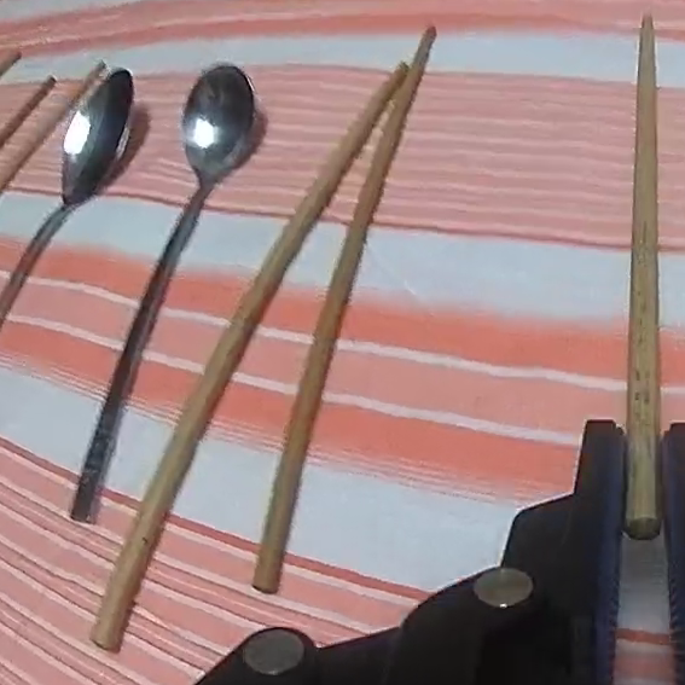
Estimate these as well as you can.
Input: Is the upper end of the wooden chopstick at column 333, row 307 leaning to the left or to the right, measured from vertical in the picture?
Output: Right
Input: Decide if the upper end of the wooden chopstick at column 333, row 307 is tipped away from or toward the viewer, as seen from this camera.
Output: Away
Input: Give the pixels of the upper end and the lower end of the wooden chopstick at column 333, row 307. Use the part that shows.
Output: column 432, row 28 and column 264, row 592
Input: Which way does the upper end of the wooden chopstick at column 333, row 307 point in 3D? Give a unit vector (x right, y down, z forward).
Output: [0.24, -0.82, 0.52]
